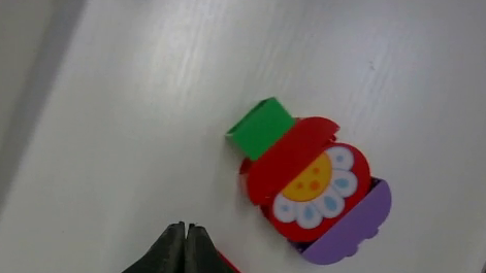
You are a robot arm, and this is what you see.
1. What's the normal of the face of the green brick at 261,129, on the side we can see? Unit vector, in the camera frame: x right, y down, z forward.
[0.13, 0.01, -0.99]
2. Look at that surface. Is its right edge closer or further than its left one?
further
